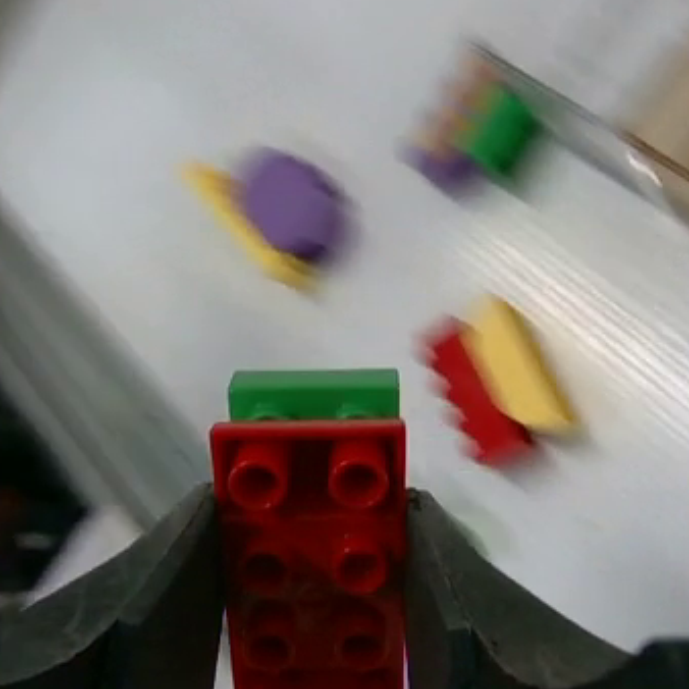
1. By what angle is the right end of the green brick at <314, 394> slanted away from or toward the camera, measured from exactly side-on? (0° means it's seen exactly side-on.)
Toward by 5 deg.
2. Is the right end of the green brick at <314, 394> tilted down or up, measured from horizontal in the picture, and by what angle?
Up by 1 deg.
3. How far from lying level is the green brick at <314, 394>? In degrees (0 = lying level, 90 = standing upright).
28 deg.
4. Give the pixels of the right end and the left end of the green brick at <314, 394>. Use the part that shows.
<398, 393> and <229, 396>
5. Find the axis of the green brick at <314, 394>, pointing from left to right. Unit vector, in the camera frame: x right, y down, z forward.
[1.00, -0.02, -0.05]
